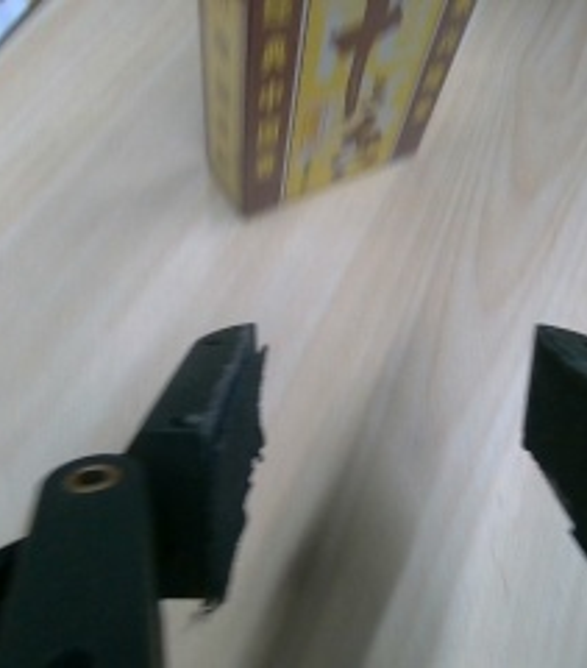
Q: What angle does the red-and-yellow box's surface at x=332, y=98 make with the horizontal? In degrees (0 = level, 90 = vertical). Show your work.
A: Normal (right, down, forward): x=0.49, y=0.77, z=-0.42
Up: x=0.09, y=-0.44, z=-0.89
Result: 85 degrees
